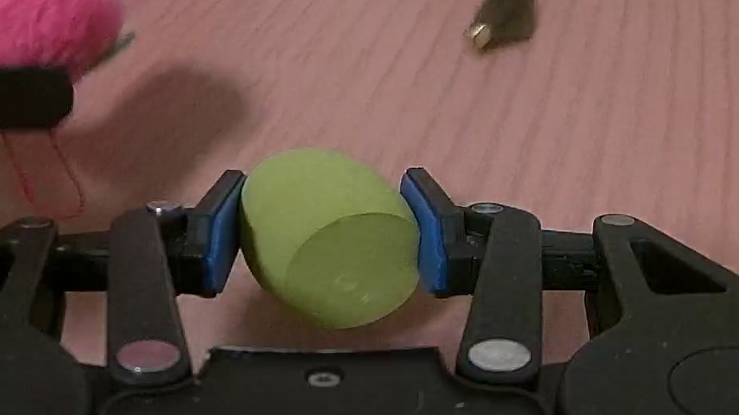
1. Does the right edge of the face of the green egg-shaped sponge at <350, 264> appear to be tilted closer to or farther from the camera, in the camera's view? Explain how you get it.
Normal (right, down, forward): [0.36, 0.44, -0.82]
Result: Farther from the camera.
